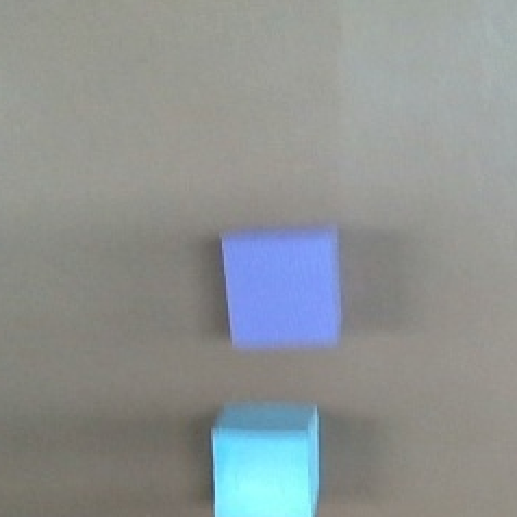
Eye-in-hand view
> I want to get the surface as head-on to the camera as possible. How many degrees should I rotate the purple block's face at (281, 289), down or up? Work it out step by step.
Normal (right, down, forward): [-0.18, 0.14, -0.97]
Result: turn it 10 degrees up
